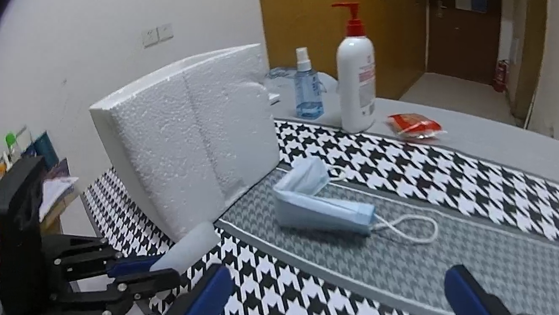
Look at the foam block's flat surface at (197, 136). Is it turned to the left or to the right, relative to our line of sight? right
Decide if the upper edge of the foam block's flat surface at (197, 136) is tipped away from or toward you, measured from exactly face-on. toward
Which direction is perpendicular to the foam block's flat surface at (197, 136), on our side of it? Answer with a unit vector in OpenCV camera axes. (0.76, 0.20, -0.62)
